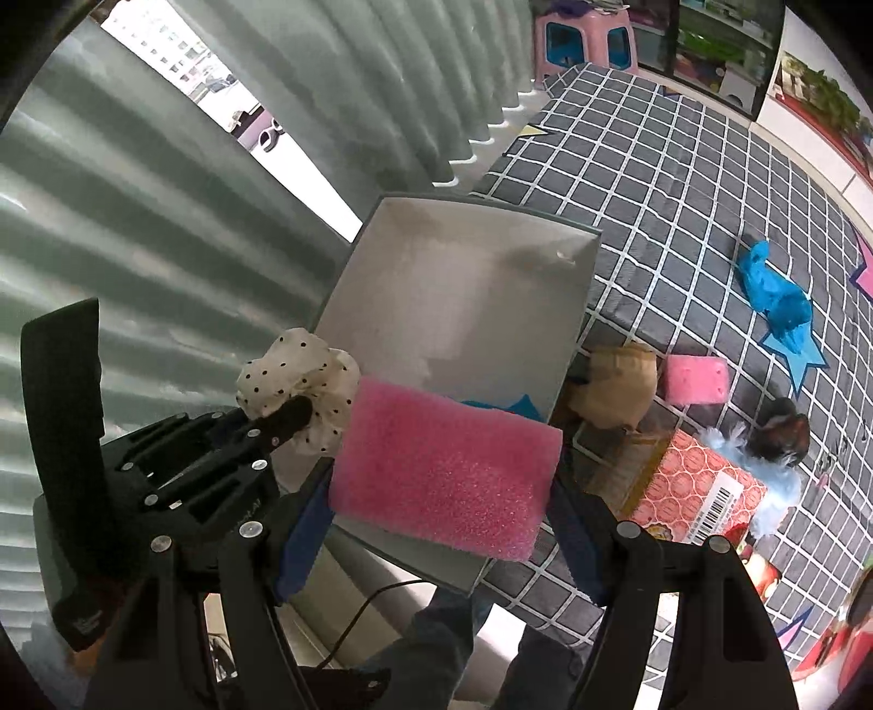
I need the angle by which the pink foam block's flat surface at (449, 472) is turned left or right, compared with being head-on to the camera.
left by 1 degree

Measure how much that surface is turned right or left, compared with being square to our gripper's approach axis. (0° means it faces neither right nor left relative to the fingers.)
left by 3 degrees

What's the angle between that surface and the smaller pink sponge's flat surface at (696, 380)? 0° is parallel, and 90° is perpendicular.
17 degrees

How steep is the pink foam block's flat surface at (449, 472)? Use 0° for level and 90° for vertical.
14 degrees

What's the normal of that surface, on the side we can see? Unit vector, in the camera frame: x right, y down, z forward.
x=-0.05, y=-0.27, z=-0.96

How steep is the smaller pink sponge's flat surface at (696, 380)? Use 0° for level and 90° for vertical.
5 degrees

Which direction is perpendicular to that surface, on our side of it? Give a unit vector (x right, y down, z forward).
x=-0.32, y=-0.15, z=-0.93

